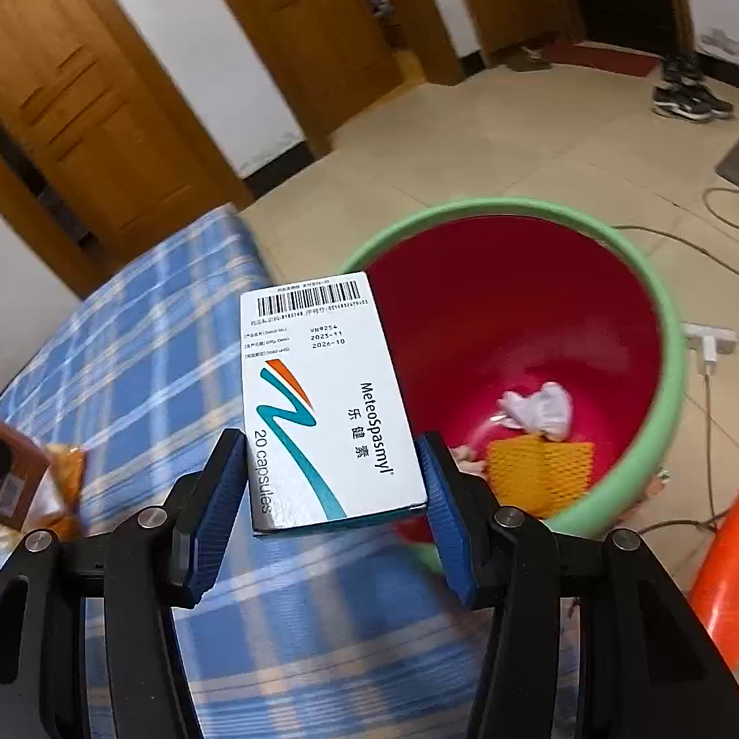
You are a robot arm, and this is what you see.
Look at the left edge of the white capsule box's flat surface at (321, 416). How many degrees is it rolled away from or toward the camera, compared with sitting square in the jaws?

away by 4°

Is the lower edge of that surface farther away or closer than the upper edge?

closer

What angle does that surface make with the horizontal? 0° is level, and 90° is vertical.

21°

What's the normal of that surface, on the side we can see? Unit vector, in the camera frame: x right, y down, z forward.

x=0.00, y=-0.50, z=-0.86

